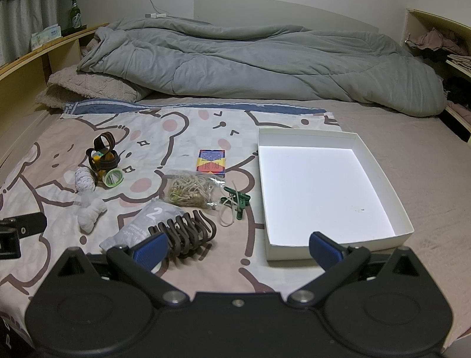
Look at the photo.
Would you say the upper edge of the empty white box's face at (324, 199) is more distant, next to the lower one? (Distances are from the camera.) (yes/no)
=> yes
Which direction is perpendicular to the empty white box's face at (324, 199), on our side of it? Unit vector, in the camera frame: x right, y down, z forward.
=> [0.00, -0.73, -0.69]
